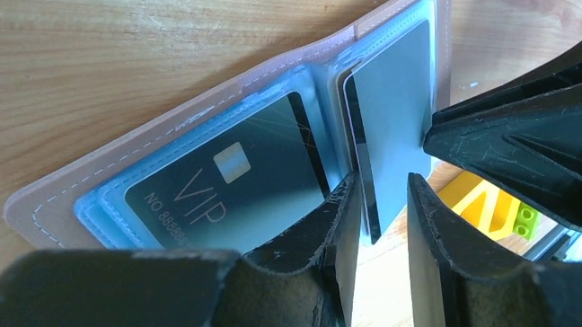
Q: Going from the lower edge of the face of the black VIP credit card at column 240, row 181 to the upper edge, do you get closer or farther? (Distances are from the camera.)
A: Closer.
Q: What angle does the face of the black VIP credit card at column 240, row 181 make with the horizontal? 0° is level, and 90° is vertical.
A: 0 degrees.
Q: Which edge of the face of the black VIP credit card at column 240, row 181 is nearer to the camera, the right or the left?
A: Left.
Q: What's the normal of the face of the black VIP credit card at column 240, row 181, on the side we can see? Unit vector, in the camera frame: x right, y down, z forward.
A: [0.56, 0.38, -0.73]
